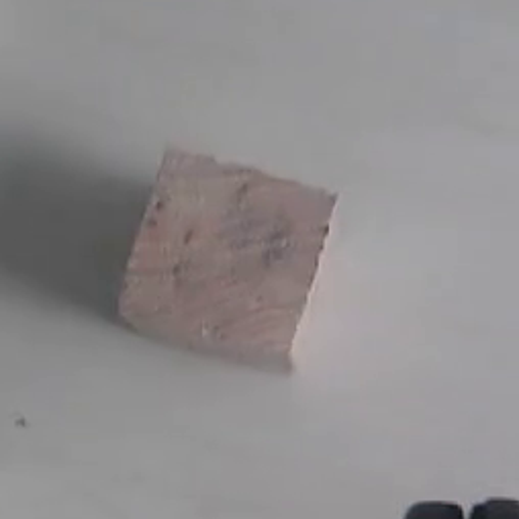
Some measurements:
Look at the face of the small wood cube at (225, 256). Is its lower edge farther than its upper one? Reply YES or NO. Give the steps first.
Normal (right, down, forward): (-0.06, -0.26, -0.96)
Result: NO
